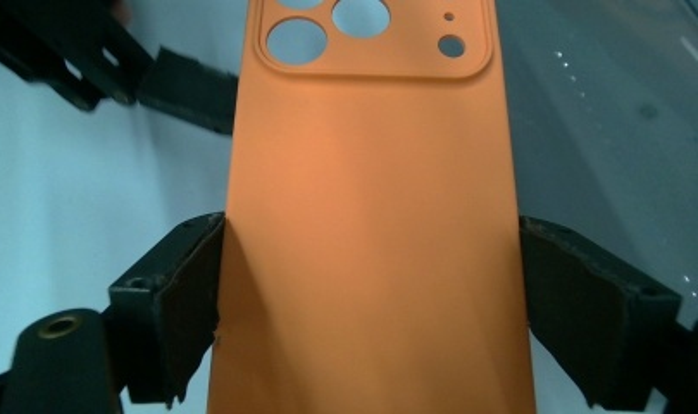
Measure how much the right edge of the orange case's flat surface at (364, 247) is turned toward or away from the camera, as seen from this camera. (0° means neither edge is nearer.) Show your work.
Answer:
Normal (right, down, forward): (0.03, -0.21, -0.98)
Result: away from the camera by 4 degrees
